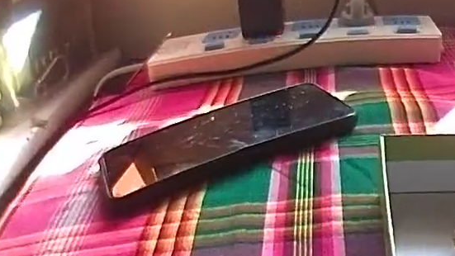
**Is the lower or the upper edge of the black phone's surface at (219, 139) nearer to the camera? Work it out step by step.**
Normal (right, down, forward): (-0.18, -0.89, -0.42)
Result: Lower

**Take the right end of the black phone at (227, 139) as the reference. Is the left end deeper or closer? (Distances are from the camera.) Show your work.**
Ends: left (105, 190); right (353, 99)
Axis, right to left (right, down, forward): (-0.92, 0.30, -0.24)
Result: Closer

